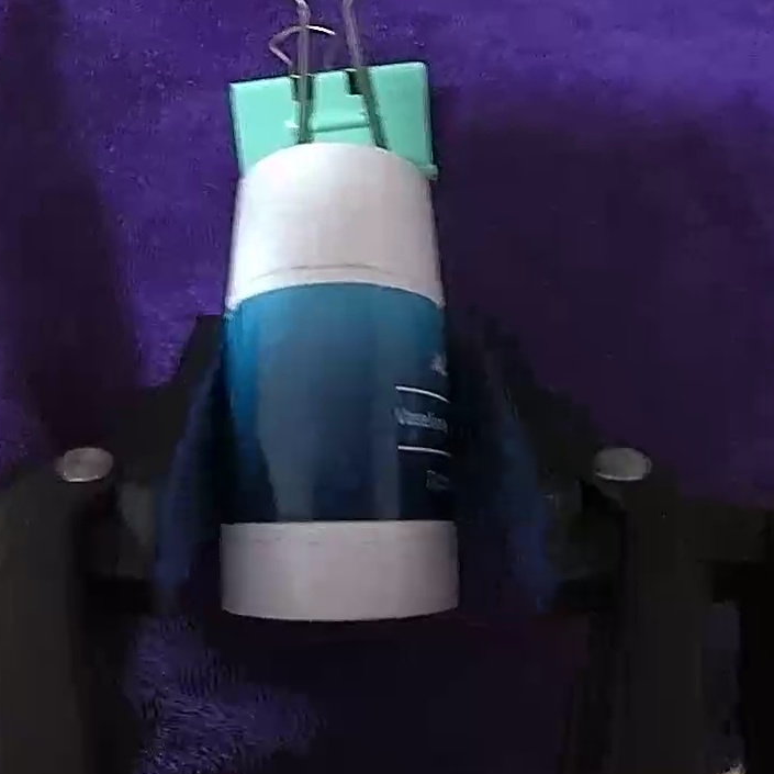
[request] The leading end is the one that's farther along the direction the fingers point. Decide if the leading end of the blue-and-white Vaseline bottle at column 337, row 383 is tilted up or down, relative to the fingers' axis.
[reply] up
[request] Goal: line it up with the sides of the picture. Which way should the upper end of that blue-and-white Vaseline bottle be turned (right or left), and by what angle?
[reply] turn it 4 degrees right
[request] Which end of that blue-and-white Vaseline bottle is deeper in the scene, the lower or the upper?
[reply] upper
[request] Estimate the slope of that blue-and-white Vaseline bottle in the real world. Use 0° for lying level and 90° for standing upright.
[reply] 2 degrees
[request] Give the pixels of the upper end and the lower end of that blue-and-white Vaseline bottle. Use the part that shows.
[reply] column 320, row 142 and column 356, row 621
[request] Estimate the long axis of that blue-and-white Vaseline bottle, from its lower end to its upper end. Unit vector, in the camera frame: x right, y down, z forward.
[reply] x=-0.10, y=-0.97, z=0.21
